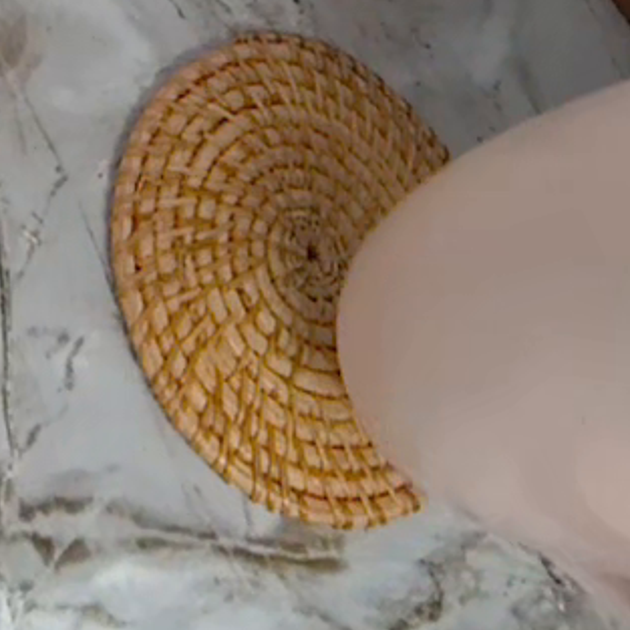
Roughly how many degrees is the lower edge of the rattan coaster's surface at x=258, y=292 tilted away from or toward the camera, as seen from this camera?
14° toward
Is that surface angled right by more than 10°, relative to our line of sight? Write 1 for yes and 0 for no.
1
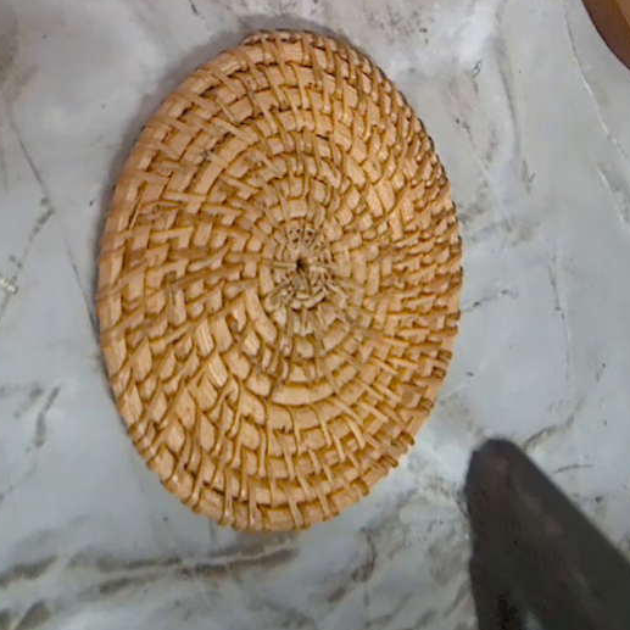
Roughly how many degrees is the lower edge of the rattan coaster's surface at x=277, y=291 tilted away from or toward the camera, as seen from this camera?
10° away
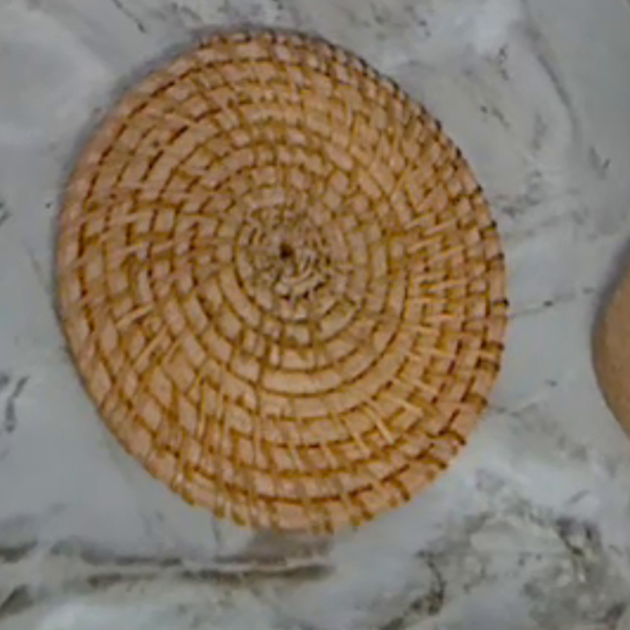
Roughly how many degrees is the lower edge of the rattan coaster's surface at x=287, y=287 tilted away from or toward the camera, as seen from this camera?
20° toward
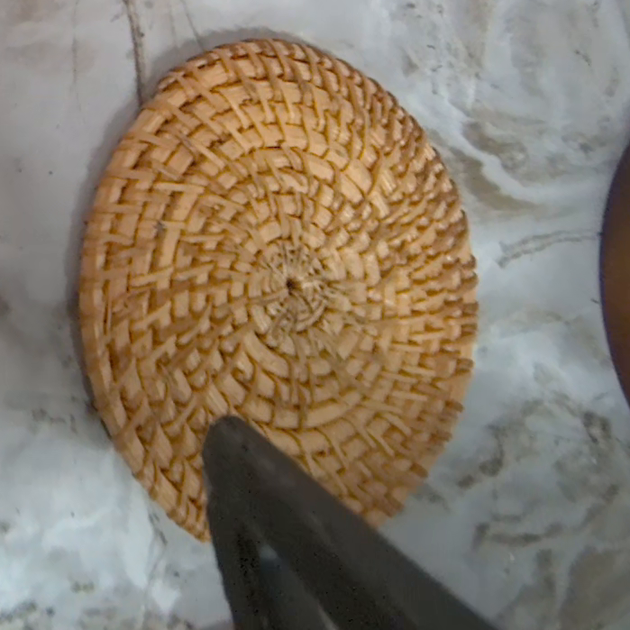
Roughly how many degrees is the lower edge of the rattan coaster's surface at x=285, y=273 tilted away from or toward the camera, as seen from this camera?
9° away
